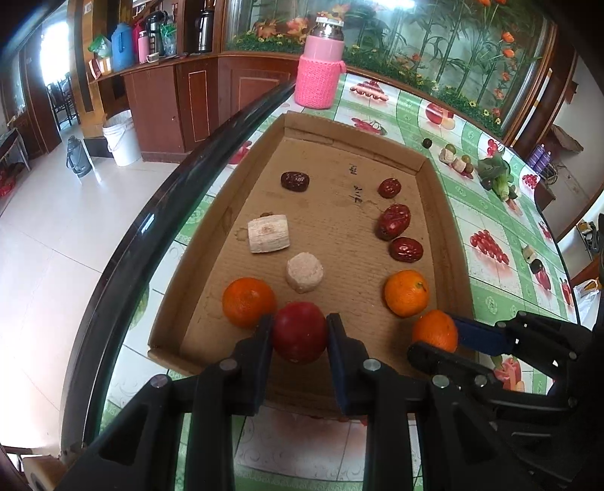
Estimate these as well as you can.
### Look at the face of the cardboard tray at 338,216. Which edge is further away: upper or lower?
upper

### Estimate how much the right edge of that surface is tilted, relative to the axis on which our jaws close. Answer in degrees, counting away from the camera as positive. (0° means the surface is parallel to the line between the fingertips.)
8

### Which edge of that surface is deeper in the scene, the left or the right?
right

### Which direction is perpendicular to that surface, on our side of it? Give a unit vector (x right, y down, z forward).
[0.16, -0.57, -0.80]

